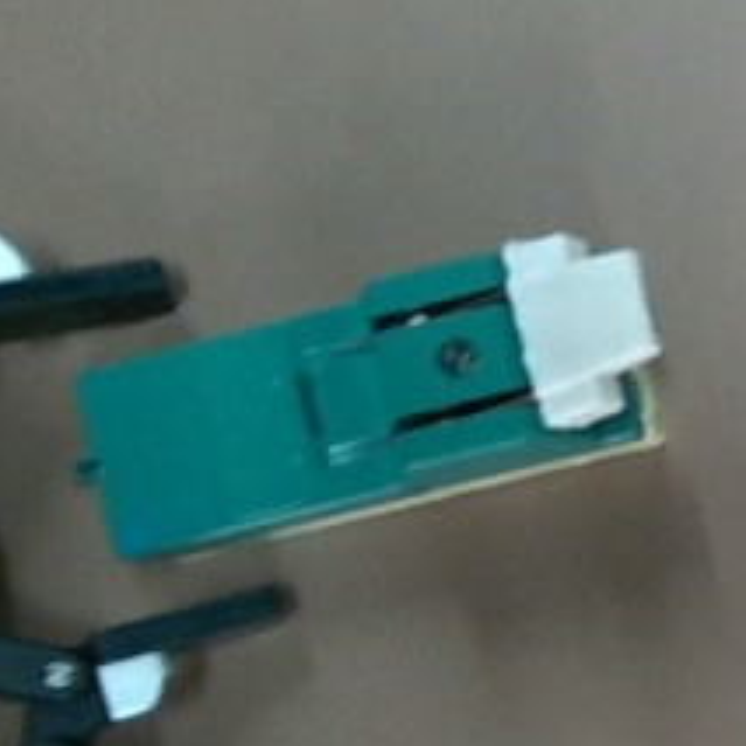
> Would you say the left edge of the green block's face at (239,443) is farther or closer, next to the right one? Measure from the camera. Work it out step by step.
Normal (right, down, forward): x=-0.41, y=-0.11, z=-0.91
Result: Farther.
